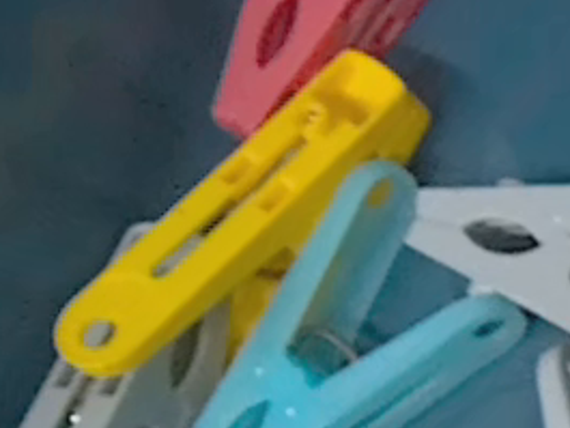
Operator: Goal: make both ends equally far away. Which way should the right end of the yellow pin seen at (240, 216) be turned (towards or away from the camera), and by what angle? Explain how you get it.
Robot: Ends: right (395, 74); left (75, 368)
Axis, left to right (right, down, forward): (0.71, -0.70, 0.10)
Result: Turn it 5° towards the camera.
